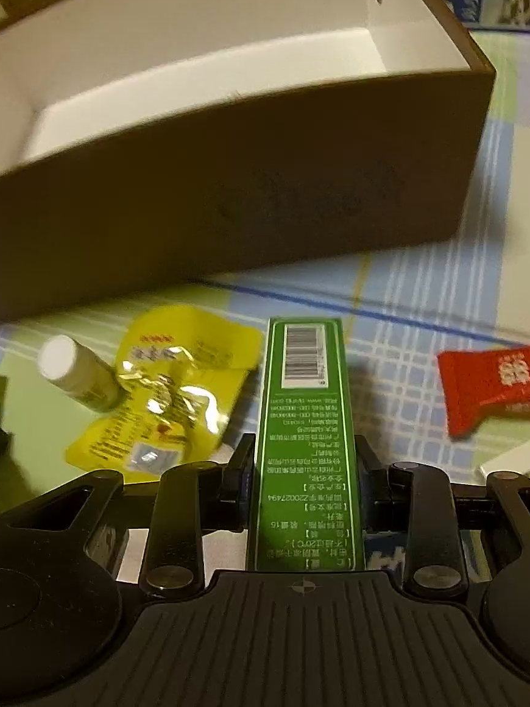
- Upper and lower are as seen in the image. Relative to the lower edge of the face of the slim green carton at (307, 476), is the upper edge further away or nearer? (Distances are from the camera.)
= further away
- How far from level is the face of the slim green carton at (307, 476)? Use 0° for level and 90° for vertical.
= 30 degrees
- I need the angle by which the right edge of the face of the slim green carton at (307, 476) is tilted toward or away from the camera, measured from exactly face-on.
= 3 degrees toward
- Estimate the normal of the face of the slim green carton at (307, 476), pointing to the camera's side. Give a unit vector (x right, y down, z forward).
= x=-0.10, y=-0.76, z=-0.64
